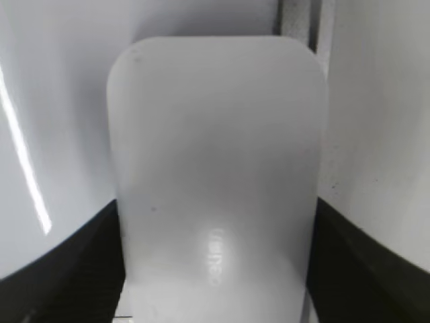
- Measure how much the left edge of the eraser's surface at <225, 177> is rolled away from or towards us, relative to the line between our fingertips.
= 0 degrees
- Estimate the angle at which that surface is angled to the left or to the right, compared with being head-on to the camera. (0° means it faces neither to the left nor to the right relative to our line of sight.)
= 3 degrees right
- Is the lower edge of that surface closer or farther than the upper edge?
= farther
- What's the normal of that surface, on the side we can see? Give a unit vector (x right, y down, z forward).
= (0.02, 0.33, -0.95)
